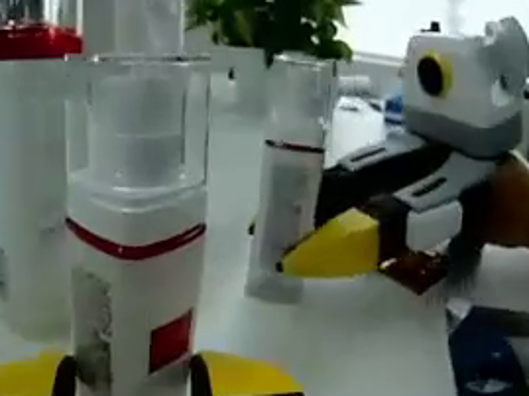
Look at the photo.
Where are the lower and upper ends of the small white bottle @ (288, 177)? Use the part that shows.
(261, 298) and (305, 54)
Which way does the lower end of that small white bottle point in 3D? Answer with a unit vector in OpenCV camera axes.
x=-0.17, y=0.93, z=0.33
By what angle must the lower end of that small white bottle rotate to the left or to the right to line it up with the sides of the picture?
Turn it to the right by 10 degrees
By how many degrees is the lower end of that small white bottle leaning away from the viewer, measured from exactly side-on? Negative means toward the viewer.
18
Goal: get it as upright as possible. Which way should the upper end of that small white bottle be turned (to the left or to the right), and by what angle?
Turn it to the left by 3 degrees
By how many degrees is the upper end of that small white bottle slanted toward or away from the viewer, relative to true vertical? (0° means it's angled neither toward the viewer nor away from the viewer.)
0 degrees
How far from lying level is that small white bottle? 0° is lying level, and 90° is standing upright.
87 degrees
